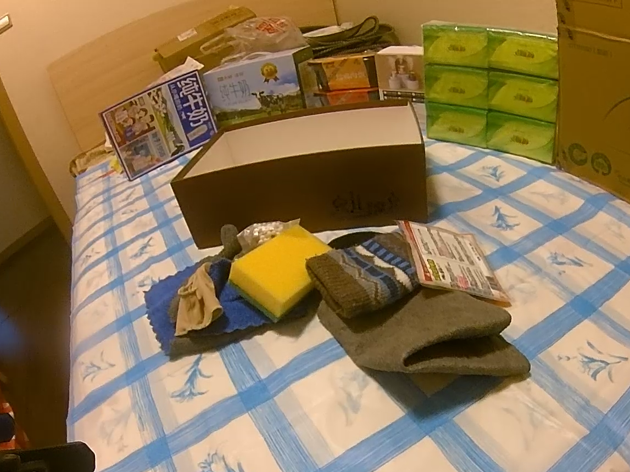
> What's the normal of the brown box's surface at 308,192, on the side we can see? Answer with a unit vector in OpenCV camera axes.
[-0.12, 0.54, -0.83]
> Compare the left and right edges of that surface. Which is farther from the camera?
The left edge.
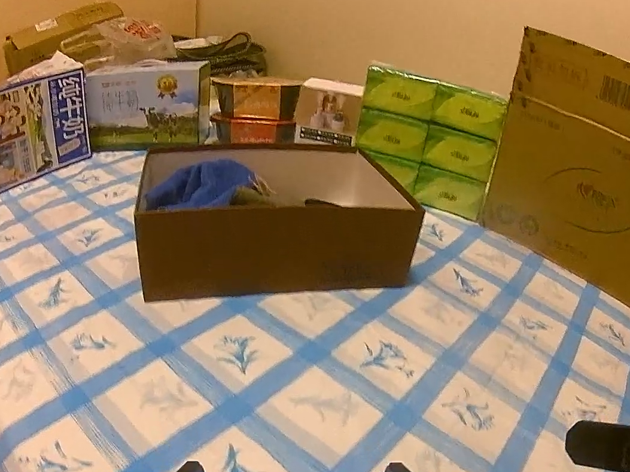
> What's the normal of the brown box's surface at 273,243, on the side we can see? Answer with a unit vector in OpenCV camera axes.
[0.25, 0.48, -0.84]
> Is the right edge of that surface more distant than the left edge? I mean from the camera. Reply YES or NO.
YES
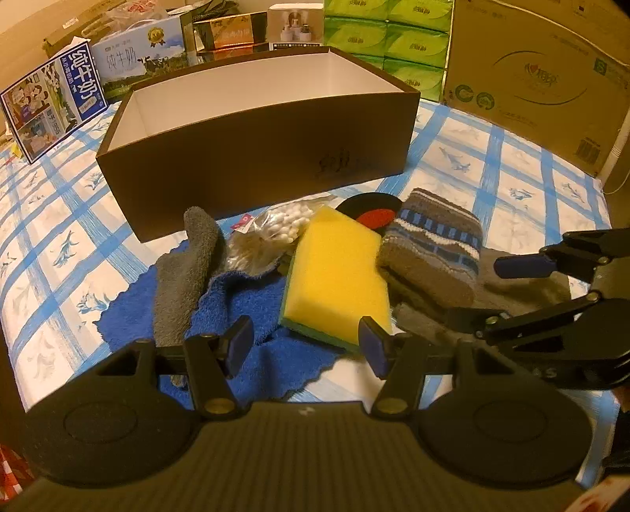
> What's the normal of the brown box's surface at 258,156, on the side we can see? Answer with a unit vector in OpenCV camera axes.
[0.37, 0.74, -0.56]
